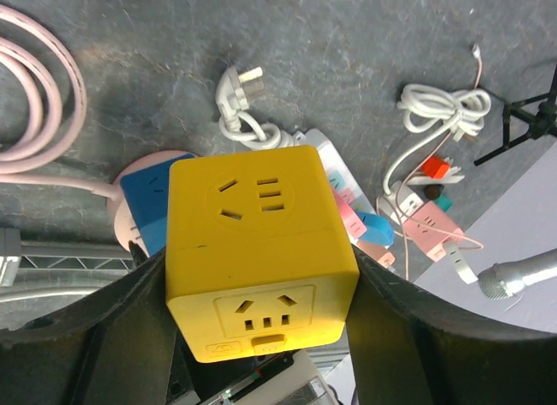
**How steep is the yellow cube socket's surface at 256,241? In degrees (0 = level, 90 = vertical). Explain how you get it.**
Normal (right, down, forward): [-0.02, -0.57, -0.82]
Up: [0.50, 0.61, -0.61]
Result: 82 deg.

